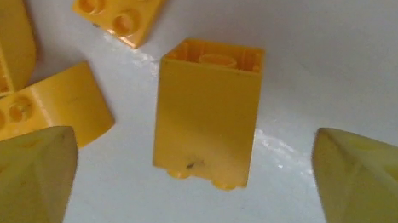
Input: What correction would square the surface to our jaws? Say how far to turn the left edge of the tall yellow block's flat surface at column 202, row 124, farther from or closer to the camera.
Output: turn it 14 degrees closer to the camera
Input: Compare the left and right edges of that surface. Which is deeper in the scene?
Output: left
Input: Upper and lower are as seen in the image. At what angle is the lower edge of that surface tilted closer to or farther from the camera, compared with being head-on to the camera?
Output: 26 degrees farther
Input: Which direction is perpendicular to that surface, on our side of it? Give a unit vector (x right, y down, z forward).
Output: x=-0.23, y=0.40, z=-0.89
